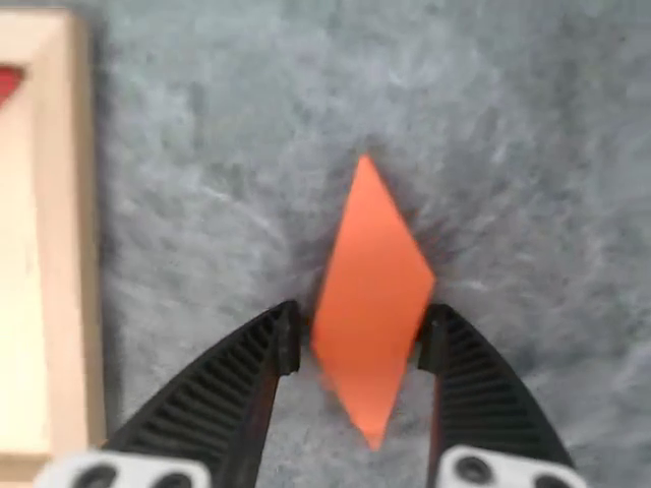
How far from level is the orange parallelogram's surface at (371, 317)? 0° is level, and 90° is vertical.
3 degrees.

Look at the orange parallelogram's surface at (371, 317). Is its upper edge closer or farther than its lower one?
Closer.

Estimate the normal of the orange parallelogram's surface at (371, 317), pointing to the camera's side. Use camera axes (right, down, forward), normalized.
[-0.05, 0.22, -0.97]

